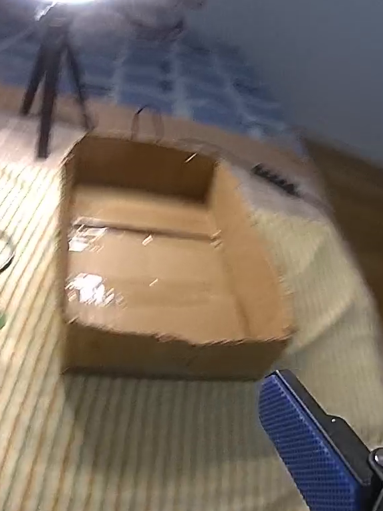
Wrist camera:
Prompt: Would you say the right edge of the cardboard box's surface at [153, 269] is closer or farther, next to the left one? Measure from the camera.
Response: farther

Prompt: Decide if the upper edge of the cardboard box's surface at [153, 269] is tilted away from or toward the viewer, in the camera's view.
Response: away from the viewer

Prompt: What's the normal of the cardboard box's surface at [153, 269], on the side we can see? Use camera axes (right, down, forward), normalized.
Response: x=0.30, y=-0.72, z=-0.62

